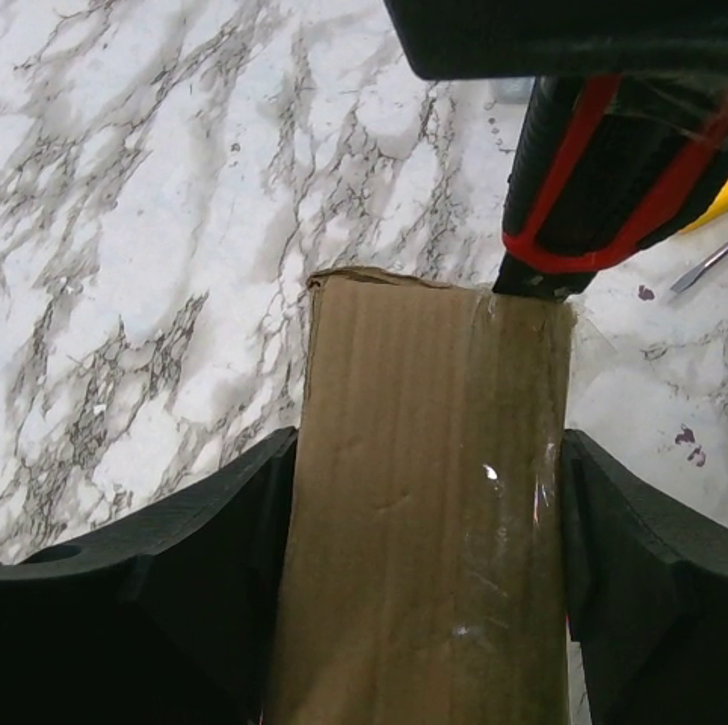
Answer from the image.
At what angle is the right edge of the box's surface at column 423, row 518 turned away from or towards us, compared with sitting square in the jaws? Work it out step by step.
Normal (right, down, forward): x=-0.10, y=-0.26, z=-0.96
Line between the fingertips: x=0.99, y=0.00, z=-0.15
Result: away from us by 3°
